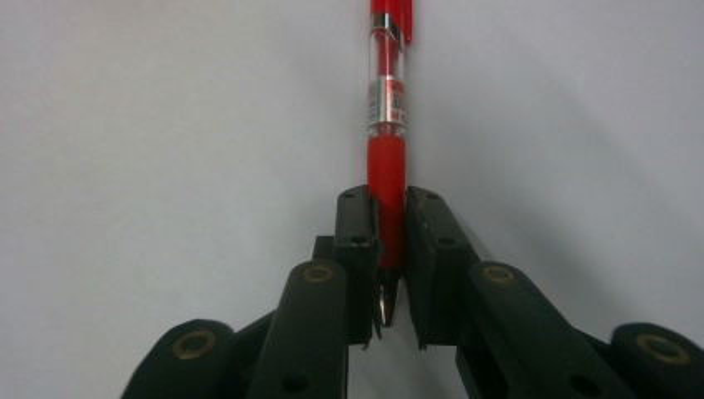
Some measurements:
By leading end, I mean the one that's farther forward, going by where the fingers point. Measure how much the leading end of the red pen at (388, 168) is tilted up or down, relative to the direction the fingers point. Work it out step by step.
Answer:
Ends: upper (383, 0); lower (392, 326)
Axis, lower to upper (right, down, forward): x=-0.02, y=-1.00, z=0.07
Fingers: x=-0.01, y=-0.31, z=0.95
Result: Up by 68°.
